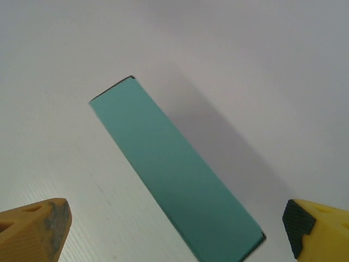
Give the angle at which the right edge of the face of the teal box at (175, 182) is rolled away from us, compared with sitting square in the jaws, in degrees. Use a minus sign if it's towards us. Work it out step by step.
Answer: Normal (right, down, forward): [-0.01, -0.35, -0.94]
Line between the fingertips: [1.00, -0.01, -0.01]
Result: 0
